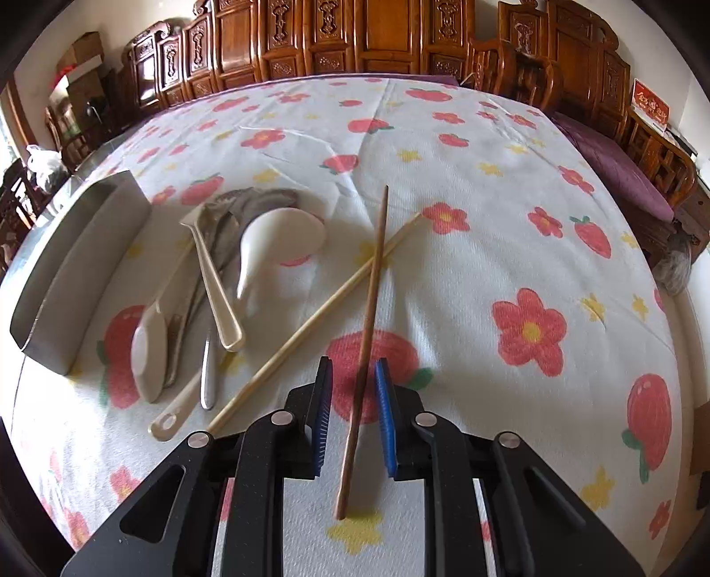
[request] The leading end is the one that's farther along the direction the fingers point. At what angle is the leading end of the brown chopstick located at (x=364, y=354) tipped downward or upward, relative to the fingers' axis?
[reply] Upward by 45°
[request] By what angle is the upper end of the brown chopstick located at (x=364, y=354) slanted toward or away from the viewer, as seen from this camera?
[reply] Away from the viewer by 29°
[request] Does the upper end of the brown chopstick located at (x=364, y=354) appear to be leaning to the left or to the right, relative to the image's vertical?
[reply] To the right
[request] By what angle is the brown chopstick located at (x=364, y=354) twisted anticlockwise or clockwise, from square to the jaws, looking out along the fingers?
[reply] Clockwise by 12°
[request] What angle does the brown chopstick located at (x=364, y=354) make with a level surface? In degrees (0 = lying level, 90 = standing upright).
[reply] 0°
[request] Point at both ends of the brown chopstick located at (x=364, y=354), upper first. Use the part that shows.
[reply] (x=386, y=186) and (x=338, y=519)
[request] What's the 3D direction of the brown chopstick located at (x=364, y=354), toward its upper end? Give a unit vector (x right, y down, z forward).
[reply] x=0.15, y=-0.83, z=0.53
